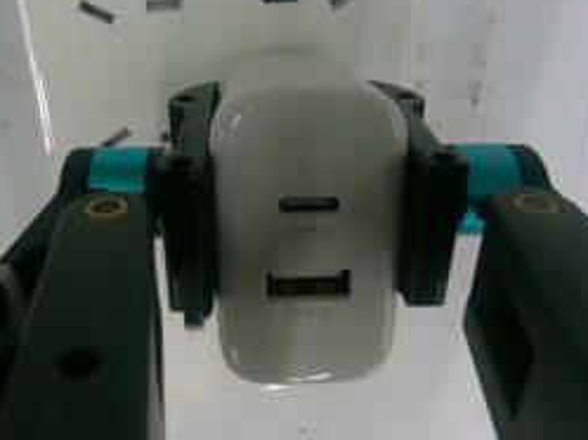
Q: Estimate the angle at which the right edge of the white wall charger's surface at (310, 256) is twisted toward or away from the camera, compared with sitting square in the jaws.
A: away by 2 degrees
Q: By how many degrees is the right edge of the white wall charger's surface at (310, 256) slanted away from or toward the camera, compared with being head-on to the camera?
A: away by 9 degrees
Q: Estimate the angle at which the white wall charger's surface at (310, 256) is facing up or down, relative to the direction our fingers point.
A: down by 1 degree
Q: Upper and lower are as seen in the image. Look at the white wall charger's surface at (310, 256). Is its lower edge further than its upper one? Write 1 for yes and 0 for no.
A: 1
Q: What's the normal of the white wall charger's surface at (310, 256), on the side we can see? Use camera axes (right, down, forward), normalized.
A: x=0.11, y=0.44, z=-0.89
